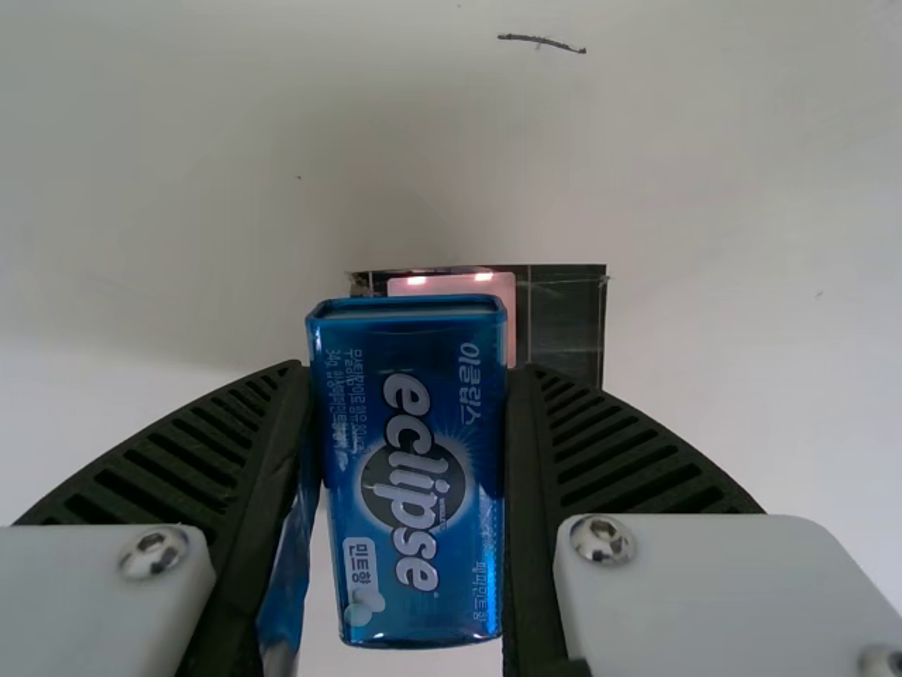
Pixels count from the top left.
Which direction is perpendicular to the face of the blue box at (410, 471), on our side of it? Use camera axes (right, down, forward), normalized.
x=0.00, y=0.20, z=-0.98
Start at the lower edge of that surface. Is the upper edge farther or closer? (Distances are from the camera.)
Closer
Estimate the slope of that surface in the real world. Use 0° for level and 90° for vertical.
8 degrees
